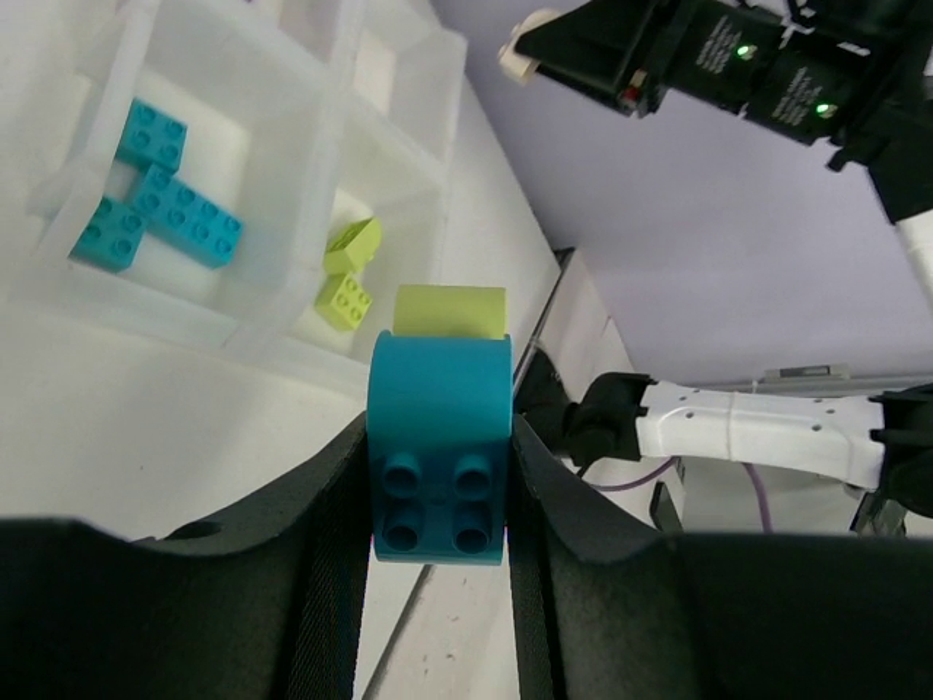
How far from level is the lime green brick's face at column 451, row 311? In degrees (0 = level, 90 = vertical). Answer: 56 degrees
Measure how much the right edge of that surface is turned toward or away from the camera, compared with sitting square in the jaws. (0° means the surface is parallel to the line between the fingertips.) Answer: away by 1 degree
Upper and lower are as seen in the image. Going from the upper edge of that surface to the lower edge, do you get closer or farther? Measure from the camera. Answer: closer
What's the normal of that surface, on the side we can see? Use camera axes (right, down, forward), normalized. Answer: [0.01, -0.57, -0.82]
